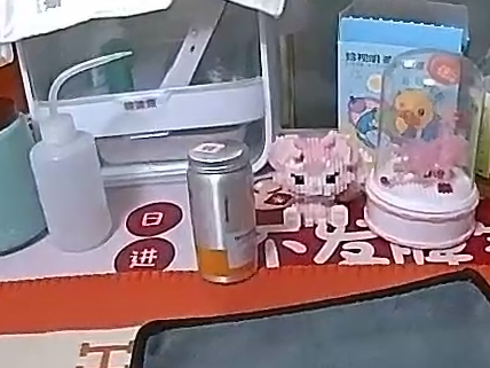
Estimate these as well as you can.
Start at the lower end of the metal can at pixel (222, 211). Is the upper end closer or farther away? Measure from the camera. closer
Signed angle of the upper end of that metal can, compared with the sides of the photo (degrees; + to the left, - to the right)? 6
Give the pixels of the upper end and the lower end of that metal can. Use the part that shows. (215, 139) and (230, 282)
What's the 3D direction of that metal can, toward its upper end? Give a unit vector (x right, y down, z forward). [-0.08, -0.92, -0.38]
